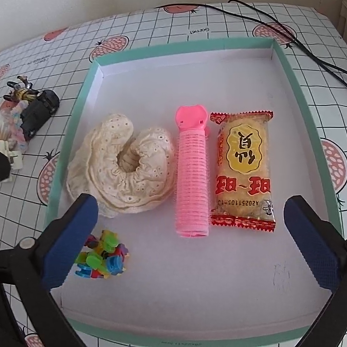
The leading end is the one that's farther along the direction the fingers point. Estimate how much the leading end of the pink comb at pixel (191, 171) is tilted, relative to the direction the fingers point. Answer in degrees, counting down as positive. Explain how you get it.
Ends: upper (191, 105); lower (192, 237)
Axis, lower to upper (right, down, forward): [0.03, -0.92, 0.39]
Fingers: [0.06, -0.44, 0.89]
Result: -41
